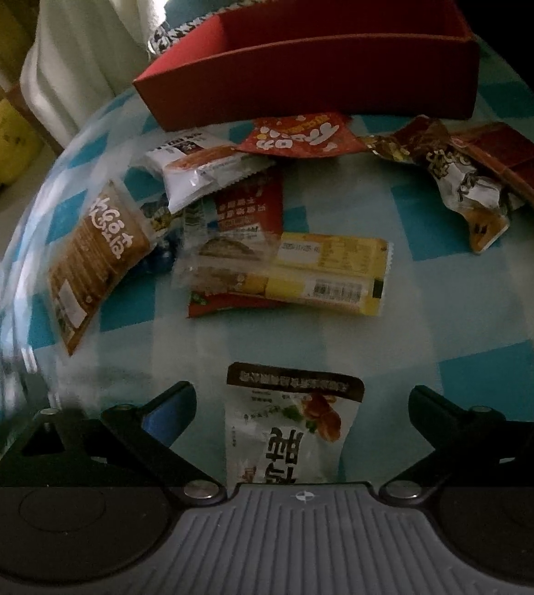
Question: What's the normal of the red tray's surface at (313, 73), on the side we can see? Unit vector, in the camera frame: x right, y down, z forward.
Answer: [-0.26, 0.89, -0.38]

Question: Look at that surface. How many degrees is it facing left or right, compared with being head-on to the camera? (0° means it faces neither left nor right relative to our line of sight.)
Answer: Left by 13 degrees

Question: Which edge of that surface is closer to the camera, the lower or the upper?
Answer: Upper

